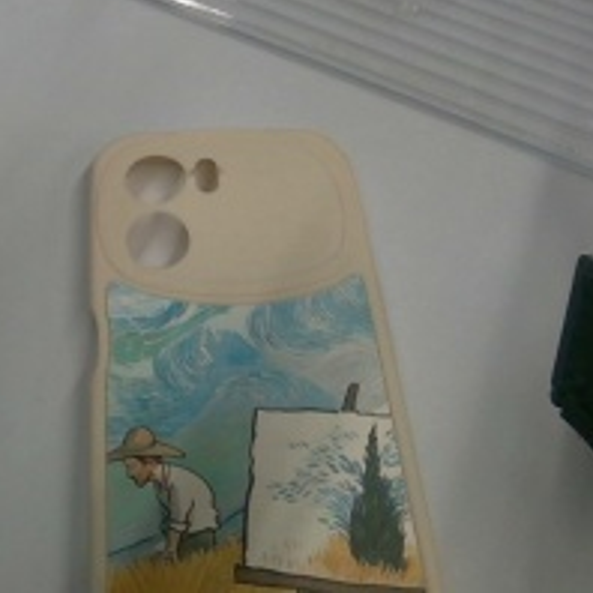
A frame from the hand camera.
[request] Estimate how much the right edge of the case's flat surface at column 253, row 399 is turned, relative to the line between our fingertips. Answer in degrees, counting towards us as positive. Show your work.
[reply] Normal (right, down, forward): x=0.19, y=-0.42, z=-0.89
Line between the fingertips: x=0.98, y=-0.01, z=0.18
Result: -2
